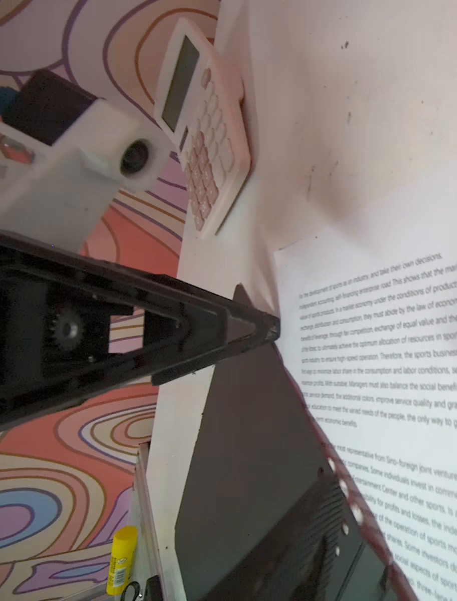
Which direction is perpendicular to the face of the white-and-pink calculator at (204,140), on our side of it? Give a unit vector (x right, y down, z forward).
(-0.93, 0.08, -0.35)

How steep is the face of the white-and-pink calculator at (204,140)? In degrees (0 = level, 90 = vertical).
9 degrees

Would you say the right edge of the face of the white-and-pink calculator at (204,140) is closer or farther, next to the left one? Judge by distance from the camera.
Closer

